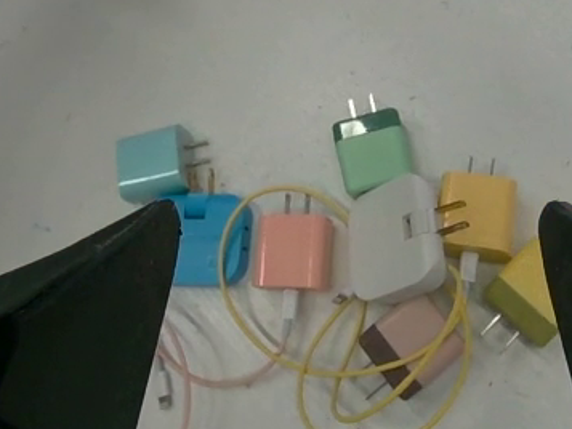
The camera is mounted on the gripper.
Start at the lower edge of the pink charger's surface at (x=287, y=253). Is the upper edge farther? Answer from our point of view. yep
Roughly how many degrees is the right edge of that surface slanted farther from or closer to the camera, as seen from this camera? 18 degrees closer to the camera
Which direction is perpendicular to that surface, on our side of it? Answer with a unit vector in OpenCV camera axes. (-0.31, -0.22, -0.92)
